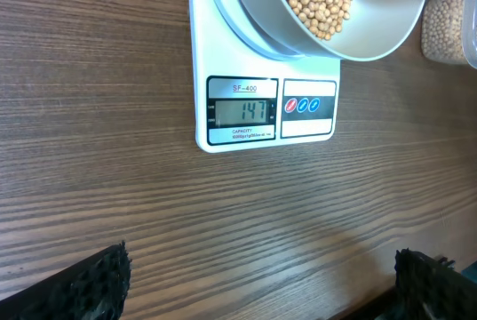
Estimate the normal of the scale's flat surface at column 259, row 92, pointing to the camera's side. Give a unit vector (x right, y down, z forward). x=0.46, y=0.24, z=-0.86
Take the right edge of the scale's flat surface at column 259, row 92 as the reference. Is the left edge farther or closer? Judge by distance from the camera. closer
